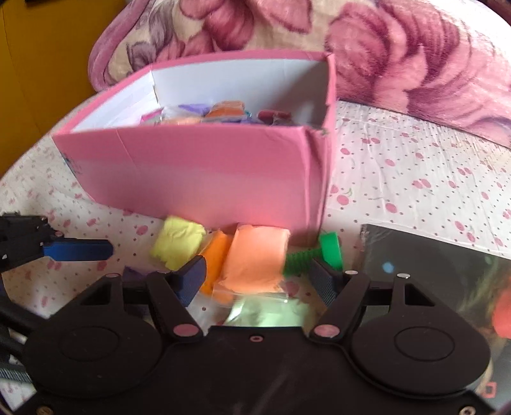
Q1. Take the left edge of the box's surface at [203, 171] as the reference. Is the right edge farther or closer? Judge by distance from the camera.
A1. closer

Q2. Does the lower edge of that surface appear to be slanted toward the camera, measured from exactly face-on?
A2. no

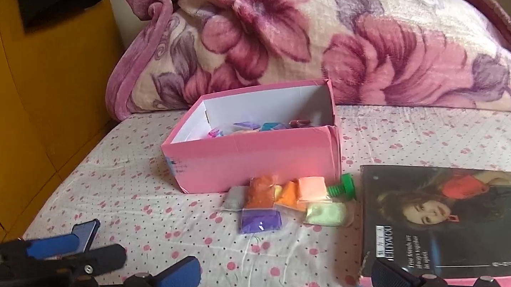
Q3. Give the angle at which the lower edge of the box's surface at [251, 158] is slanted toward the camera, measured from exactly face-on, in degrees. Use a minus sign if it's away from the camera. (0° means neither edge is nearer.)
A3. -35

